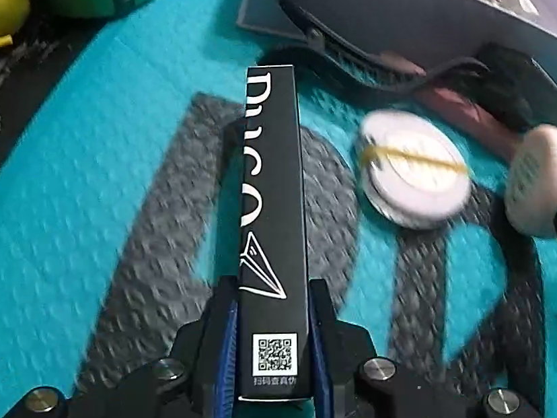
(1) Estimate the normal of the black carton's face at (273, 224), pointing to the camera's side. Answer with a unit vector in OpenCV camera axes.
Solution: (-0.01, -0.49, -0.87)
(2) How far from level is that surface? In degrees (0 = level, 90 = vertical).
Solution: 13 degrees.
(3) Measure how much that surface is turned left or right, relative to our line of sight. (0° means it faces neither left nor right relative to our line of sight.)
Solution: 2 degrees left.
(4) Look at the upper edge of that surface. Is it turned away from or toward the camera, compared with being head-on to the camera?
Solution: Away.
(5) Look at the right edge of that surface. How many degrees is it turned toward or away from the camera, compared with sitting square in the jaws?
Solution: 3 degrees toward.
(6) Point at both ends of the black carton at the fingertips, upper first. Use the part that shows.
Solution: (269, 66) and (276, 400)
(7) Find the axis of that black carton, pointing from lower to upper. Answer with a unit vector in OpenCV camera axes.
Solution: (-0.03, -0.87, 0.50)
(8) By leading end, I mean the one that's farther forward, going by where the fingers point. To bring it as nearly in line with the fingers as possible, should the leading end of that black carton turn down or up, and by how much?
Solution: Turn it 41 degrees down.
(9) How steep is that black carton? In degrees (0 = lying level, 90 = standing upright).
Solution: 1 degree.
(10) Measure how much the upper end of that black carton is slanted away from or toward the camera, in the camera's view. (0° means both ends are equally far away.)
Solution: 31 degrees away.
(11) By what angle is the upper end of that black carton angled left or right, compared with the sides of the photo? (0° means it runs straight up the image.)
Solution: 1 degree left.
